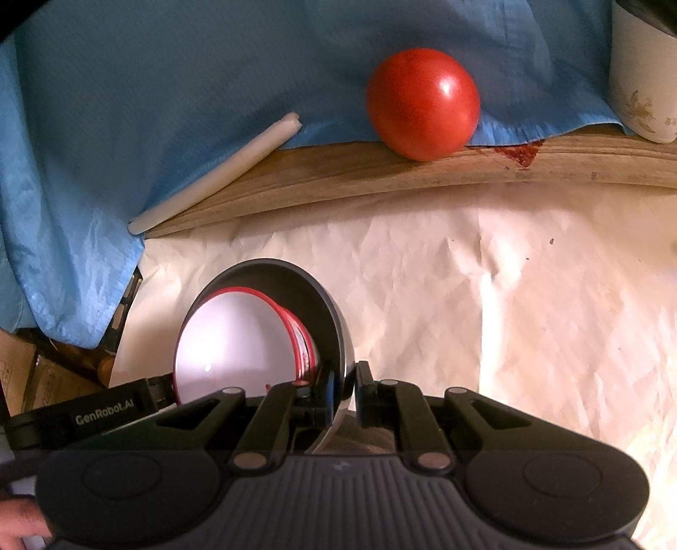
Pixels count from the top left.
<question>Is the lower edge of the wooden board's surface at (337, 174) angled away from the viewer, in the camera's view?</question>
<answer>no</answer>
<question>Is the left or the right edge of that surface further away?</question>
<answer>left</answer>
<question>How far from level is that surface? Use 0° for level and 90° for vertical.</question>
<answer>3 deg</answer>
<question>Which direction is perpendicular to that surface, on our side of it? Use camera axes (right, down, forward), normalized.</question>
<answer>(-0.43, -0.32, -0.84)</answer>
